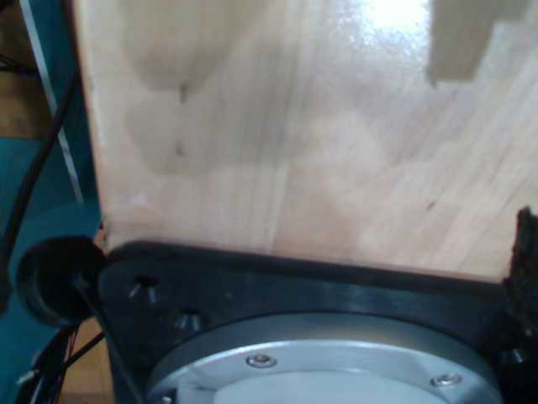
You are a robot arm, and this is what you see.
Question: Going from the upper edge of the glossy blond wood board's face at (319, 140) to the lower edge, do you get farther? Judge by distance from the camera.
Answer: Yes

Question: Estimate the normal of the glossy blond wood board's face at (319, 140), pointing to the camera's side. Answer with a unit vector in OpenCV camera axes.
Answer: x=-0.03, y=0.68, z=-0.73

